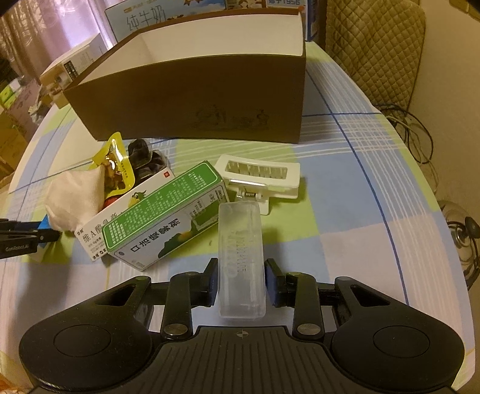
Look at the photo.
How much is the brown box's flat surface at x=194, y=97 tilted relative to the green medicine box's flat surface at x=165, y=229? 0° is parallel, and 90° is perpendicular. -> 44 deg
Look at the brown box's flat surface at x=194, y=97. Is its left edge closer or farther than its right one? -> farther
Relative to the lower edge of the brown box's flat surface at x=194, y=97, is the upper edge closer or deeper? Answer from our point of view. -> closer
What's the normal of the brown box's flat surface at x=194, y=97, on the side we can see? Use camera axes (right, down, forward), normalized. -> (-0.20, 0.86, -0.48)
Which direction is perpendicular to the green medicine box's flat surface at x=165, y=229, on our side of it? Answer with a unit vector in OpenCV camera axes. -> (0.52, 0.64, -0.56)
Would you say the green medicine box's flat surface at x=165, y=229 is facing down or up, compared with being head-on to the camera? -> down
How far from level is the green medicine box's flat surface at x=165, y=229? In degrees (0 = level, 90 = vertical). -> 86 deg
